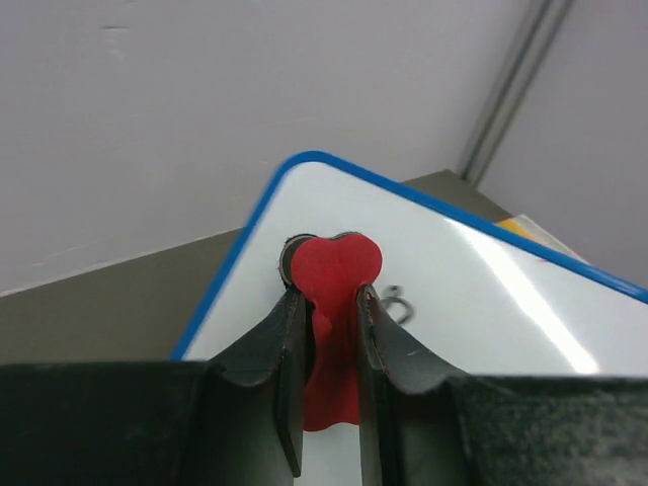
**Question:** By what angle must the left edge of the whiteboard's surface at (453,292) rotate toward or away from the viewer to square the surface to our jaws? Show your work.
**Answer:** Normal (right, down, forward): (-0.10, -0.31, -0.95)
Line between the fingertips: (1.00, 0.00, -0.03)
Result: turn it 4 degrees toward the viewer

